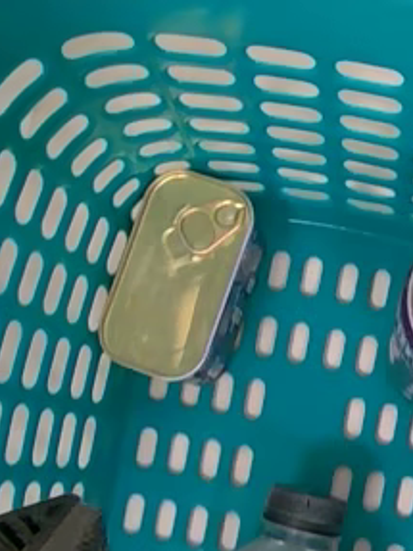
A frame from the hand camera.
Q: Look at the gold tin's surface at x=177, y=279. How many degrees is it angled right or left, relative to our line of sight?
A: left by 17°
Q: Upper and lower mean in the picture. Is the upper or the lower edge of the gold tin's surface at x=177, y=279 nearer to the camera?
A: lower
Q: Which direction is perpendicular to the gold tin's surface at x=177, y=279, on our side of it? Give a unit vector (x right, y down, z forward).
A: [-0.24, -0.26, -0.93]
